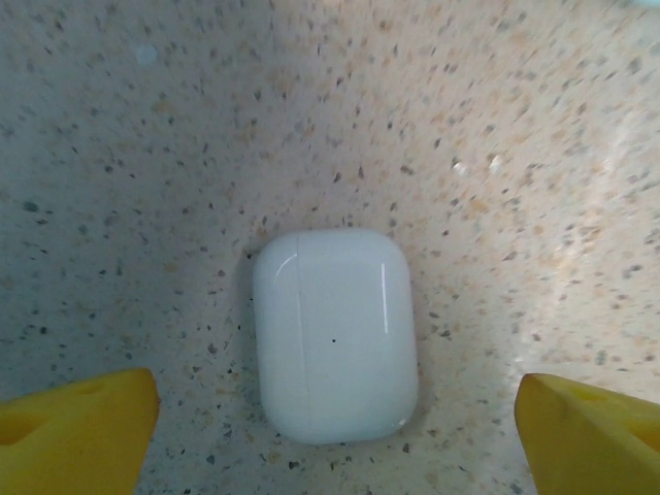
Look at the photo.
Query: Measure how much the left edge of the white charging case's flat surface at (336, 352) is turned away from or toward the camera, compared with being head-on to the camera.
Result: 1 deg toward the camera
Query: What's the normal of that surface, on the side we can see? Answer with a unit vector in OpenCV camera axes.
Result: x=0.00, y=-0.08, z=-1.00
